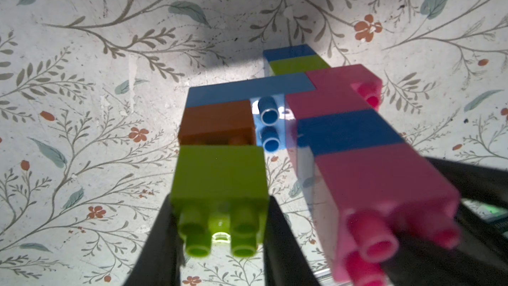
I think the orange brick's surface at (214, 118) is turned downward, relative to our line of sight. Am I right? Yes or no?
No.
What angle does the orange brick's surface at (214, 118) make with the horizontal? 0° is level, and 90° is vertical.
86 deg.
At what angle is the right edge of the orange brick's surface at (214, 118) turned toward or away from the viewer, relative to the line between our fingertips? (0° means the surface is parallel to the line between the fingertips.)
Toward by 5 deg.
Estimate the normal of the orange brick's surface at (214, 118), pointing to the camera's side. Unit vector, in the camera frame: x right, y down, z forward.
[-0.05, -0.72, -0.70]
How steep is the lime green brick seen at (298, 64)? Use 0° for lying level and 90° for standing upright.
4 deg.
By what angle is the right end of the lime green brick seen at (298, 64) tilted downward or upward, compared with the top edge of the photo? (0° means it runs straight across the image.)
Up by 8 deg.
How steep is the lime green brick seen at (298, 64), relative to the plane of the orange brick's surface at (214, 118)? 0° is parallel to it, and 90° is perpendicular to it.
2 deg.
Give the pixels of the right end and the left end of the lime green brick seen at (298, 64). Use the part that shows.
(329, 60) and (269, 68)
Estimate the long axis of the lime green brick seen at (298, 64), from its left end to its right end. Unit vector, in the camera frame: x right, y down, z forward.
[0.99, -0.12, 0.01]
